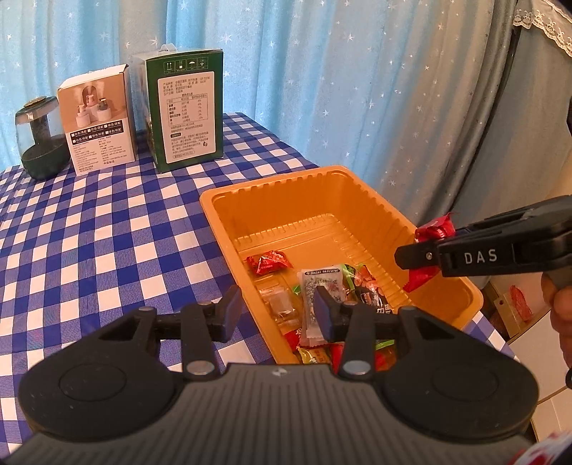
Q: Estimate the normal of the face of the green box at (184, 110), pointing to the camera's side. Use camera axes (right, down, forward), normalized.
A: x=0.55, y=0.60, z=-0.58
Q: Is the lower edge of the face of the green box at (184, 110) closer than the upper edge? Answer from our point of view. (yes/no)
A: No.
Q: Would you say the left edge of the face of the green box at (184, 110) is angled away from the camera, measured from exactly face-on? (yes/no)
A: No.
